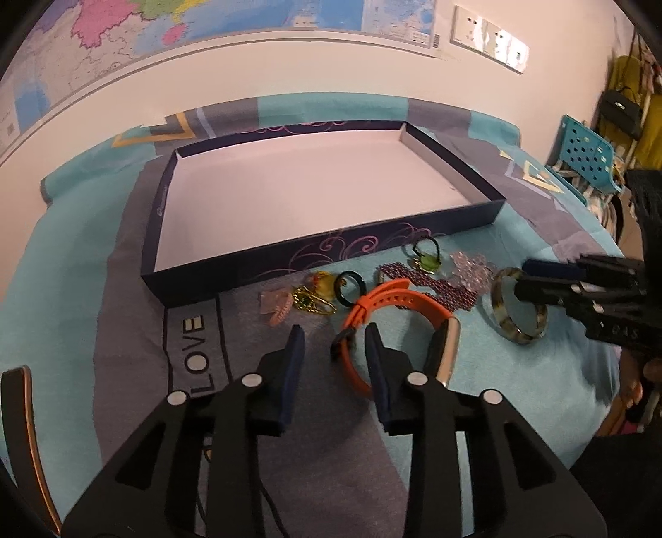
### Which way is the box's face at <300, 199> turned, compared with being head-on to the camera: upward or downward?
Up

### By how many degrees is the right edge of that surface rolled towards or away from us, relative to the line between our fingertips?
4 deg away

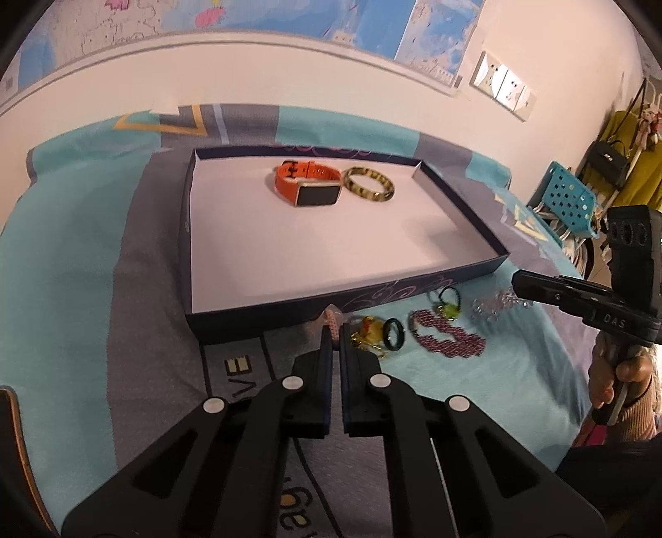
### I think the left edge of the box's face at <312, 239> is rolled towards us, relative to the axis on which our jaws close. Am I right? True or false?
True

